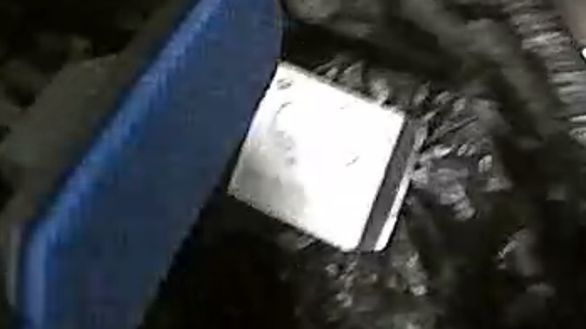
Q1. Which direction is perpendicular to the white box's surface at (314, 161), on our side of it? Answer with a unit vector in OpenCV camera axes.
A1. x=-0.23, y=0.10, z=-0.97

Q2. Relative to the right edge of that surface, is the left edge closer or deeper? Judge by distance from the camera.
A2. Deeper.

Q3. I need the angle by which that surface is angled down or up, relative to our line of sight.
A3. 6 degrees down.

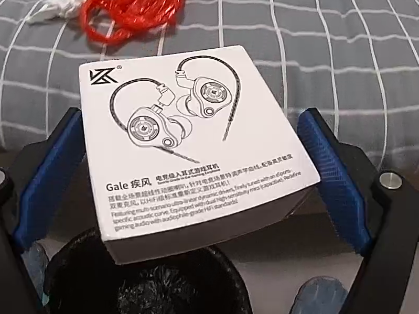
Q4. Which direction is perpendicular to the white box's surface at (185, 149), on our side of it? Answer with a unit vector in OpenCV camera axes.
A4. x=0.13, y=-0.43, z=-0.89

